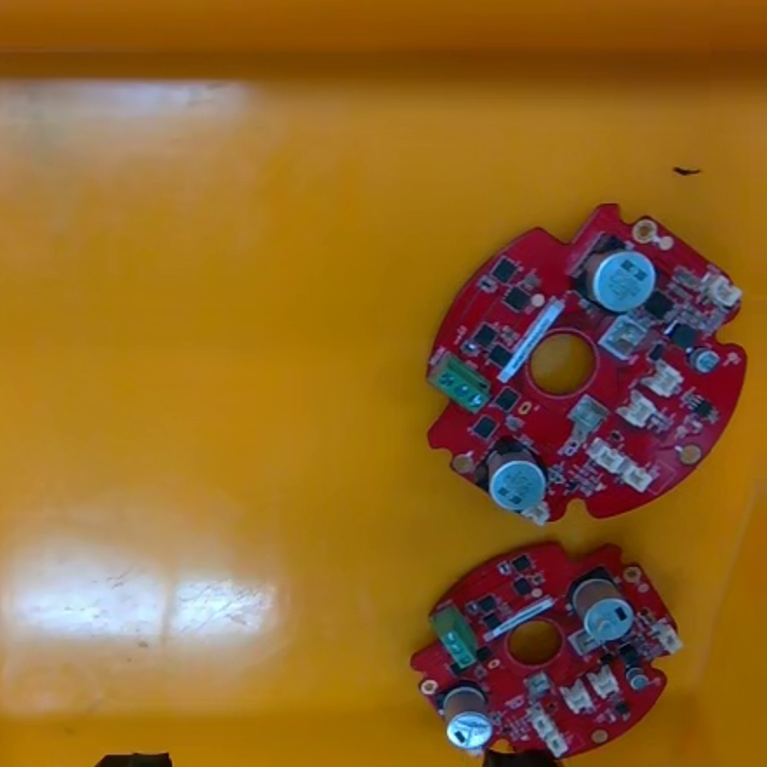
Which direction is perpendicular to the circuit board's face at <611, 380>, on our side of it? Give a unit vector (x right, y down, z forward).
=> x=-0.02, y=0.24, z=-0.97
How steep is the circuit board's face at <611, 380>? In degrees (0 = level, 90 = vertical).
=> 9 degrees
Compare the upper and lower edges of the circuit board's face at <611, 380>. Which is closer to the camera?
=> The upper edge
